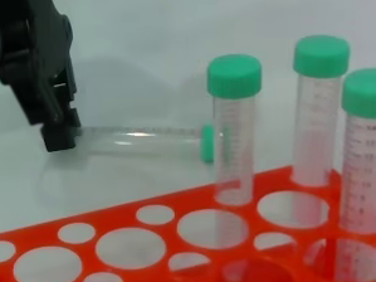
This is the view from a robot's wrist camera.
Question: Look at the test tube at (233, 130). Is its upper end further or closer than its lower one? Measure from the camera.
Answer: closer

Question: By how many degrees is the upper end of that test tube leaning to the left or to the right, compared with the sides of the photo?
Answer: 0 degrees

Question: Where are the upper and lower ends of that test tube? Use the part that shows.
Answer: (234, 54) and (233, 205)

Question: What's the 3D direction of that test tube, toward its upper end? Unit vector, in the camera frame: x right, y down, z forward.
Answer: (-0.03, -0.77, -0.63)

